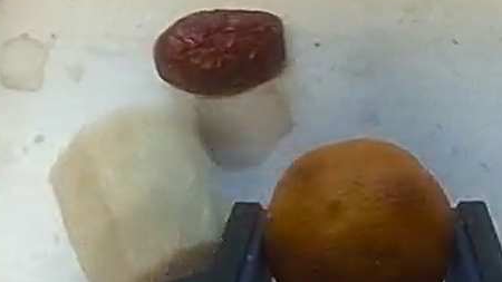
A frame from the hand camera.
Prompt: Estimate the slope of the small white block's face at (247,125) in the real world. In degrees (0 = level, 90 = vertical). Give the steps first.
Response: Normal (right, down, forward): x=-0.03, y=-0.35, z=-0.94
Up: x=-0.05, y=-0.35, z=-0.93
Result: 2°.

